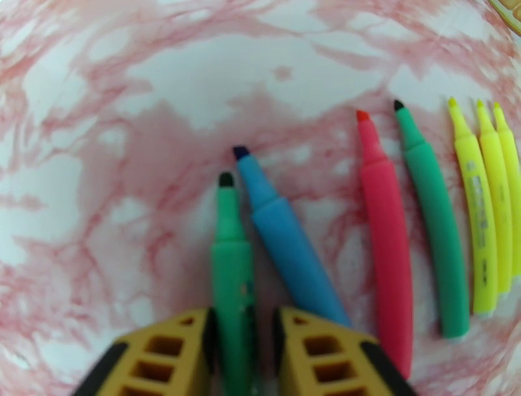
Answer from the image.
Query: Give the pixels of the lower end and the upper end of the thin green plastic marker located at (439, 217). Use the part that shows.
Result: (455, 338) and (396, 100)
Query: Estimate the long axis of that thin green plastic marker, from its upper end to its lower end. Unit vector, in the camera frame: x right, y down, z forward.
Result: (0.23, 0.95, -0.21)
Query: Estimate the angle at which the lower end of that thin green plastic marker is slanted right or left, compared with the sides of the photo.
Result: 14° right
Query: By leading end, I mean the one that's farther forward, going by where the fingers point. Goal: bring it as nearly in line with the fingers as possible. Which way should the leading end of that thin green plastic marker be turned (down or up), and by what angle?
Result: turn it 47° down
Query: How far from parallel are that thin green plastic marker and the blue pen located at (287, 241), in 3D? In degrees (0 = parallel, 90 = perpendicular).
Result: 14°
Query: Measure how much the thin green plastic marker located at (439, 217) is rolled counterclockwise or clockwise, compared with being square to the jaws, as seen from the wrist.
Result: 16° counterclockwise
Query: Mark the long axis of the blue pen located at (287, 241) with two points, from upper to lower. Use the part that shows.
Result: (235, 146) and (335, 334)
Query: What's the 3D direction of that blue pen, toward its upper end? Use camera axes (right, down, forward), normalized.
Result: (-0.46, -0.86, 0.21)
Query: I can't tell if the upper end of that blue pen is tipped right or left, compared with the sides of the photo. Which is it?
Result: left
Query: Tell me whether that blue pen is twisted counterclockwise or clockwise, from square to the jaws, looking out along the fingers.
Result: counterclockwise
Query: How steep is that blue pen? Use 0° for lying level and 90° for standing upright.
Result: 3°
